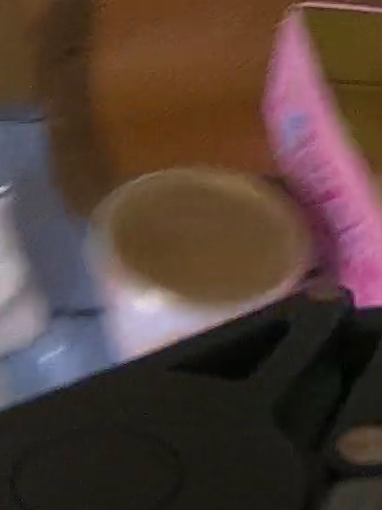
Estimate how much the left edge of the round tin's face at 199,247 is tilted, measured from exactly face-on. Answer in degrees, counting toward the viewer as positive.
2
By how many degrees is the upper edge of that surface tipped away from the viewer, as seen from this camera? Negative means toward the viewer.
46
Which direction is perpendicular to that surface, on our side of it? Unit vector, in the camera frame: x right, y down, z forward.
(0.02, -0.71, -0.70)
